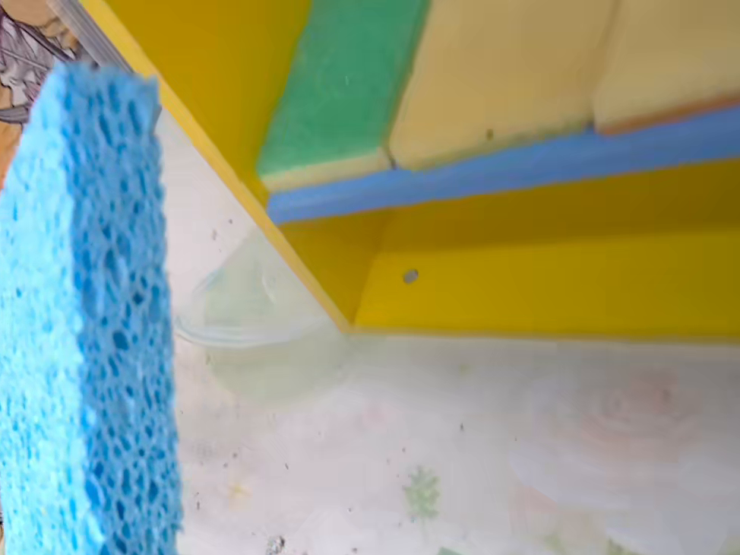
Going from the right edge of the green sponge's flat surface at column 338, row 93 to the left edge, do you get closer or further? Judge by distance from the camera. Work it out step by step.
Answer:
Normal (right, down, forward): (-0.36, -0.51, -0.78)
Result: Further
